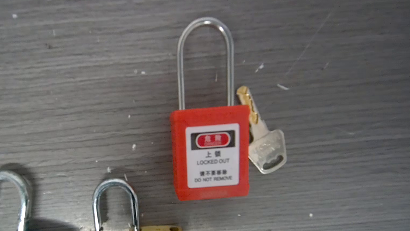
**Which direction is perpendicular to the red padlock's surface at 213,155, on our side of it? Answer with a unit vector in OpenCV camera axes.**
x=0.28, y=-0.03, z=-0.96

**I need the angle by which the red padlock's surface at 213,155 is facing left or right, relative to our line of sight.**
Right by 19 deg.

